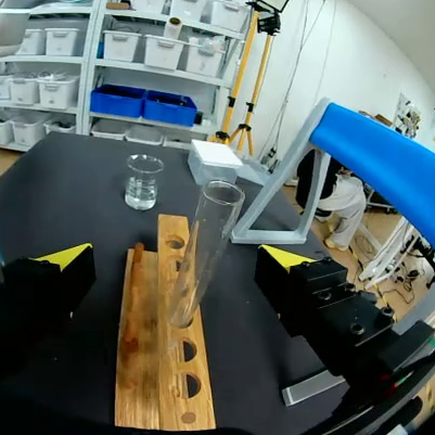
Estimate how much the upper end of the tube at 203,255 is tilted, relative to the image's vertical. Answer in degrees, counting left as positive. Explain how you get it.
Ends: upper 227,182; lower 176,326
Result: -19
